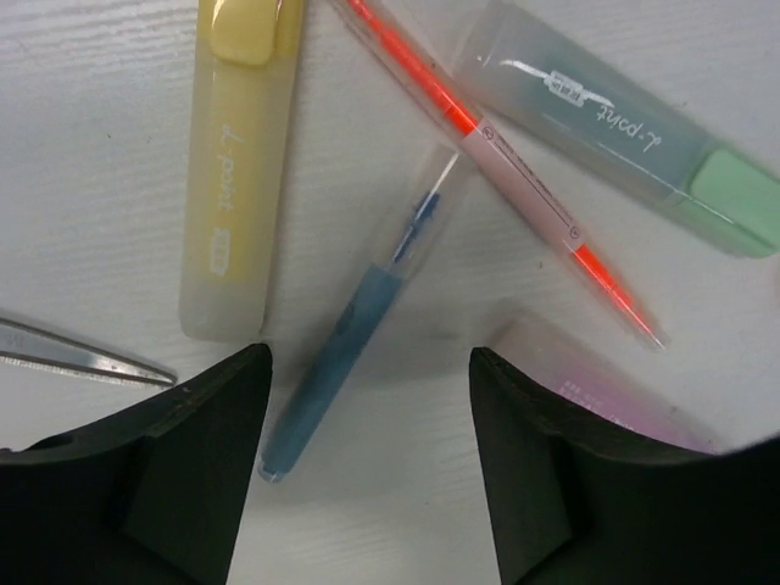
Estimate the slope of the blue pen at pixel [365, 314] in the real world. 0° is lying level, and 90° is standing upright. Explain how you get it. Ends: upper [462, 156]; lower [264, 478]
Axis, lower to upper (right, down, forward): (0.52, -0.84, -0.17)
Up: (0.14, 0.31, -0.94)
Result: 2°
